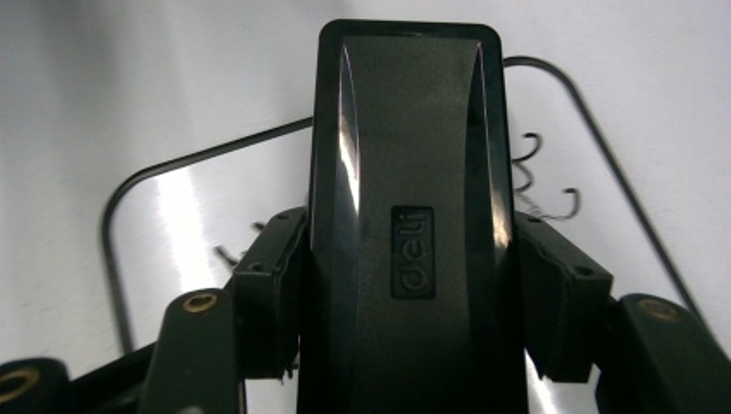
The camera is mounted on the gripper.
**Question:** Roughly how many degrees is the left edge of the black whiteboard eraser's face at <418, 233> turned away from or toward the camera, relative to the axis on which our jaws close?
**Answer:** away by 1°

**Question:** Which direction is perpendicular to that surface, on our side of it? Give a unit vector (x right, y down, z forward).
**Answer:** [-0.01, -0.20, -0.98]

